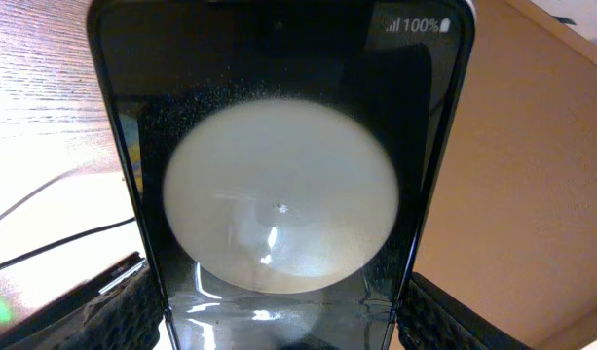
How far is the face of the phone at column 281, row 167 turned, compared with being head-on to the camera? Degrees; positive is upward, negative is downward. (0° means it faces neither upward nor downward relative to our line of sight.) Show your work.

Normal (right, down, forward): x=0.02, y=0.45, z=-0.89
Result: -25

